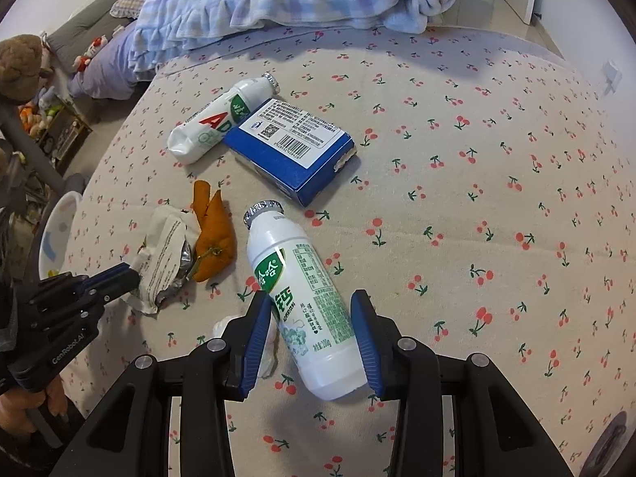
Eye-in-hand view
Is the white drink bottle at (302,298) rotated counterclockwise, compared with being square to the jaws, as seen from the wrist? yes
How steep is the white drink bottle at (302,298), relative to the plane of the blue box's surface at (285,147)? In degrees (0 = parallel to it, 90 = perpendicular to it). 5 deg
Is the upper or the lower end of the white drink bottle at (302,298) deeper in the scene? the upper end
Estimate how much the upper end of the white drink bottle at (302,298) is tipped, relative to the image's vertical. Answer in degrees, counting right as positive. -24
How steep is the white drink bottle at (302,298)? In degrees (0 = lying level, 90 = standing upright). 5 deg
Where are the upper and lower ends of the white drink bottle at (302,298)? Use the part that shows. (261,201) and (346,394)
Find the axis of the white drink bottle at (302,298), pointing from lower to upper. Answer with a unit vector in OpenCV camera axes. x=-0.41, y=-0.80, z=0.45
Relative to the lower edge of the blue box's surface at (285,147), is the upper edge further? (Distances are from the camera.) yes
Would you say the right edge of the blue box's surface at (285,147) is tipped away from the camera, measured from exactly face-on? no
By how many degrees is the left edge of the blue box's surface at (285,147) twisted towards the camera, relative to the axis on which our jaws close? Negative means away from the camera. -13
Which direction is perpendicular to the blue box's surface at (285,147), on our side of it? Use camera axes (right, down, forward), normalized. x=-0.19, y=-0.31, z=-0.93
